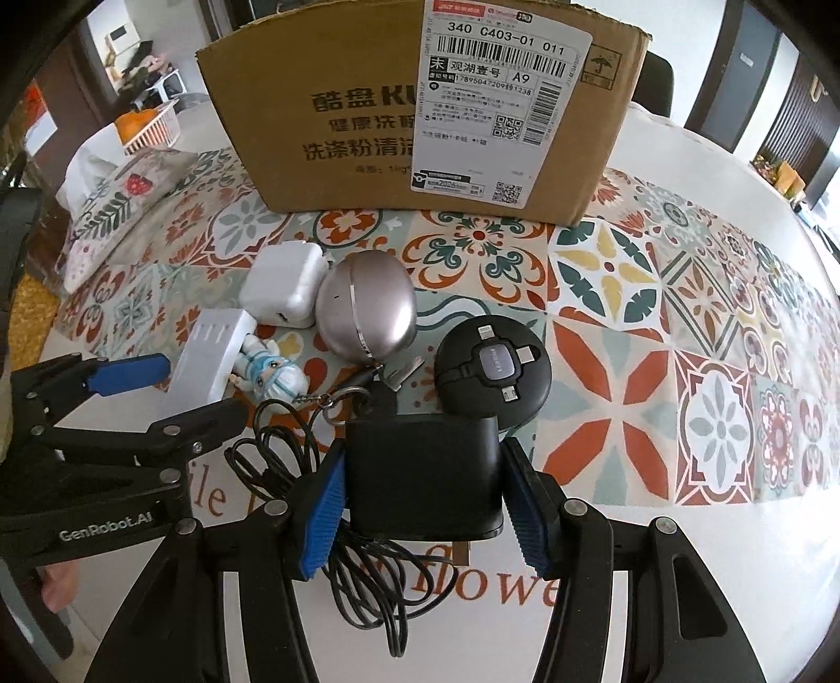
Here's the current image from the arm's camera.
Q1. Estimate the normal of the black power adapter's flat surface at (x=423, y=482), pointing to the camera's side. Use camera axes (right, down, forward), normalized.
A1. [-0.11, -0.33, -0.94]

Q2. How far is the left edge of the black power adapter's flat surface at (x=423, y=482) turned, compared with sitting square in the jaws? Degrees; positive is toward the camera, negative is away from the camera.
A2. -6

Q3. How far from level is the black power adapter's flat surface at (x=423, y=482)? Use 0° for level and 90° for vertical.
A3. 7 deg

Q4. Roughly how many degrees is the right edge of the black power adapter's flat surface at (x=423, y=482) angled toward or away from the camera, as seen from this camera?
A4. 6 deg toward

